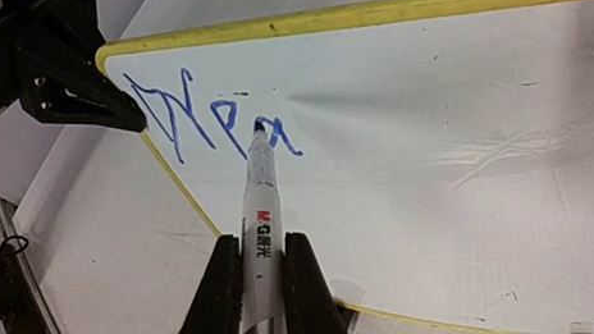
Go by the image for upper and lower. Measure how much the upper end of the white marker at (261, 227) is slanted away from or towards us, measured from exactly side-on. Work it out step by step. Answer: Ends: upper (260, 122); lower (263, 333)
Axis, lower to upper (right, down, forward): [-0.08, -0.56, 0.83]
Result: 52° away.
